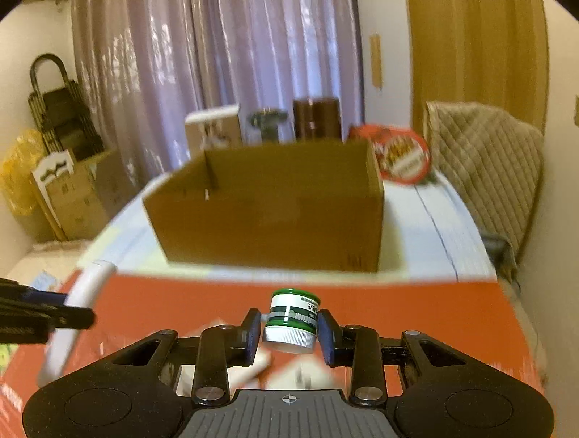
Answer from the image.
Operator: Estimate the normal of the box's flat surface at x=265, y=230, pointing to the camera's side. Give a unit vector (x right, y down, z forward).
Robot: x=-0.18, y=0.56, z=-0.81
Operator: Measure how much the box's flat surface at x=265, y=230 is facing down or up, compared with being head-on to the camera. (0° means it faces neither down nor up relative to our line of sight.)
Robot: Down by 38 degrees.
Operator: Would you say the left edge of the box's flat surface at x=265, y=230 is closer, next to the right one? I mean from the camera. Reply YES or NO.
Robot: NO
